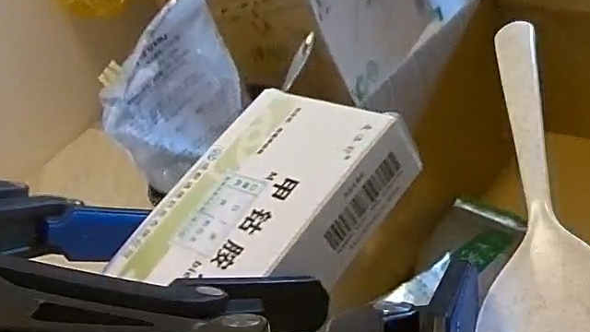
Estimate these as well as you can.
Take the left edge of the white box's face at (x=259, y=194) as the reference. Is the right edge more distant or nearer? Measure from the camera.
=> Nearer.
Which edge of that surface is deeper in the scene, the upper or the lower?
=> Upper.
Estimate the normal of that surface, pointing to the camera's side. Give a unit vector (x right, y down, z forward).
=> [-0.46, -0.67, -0.58]
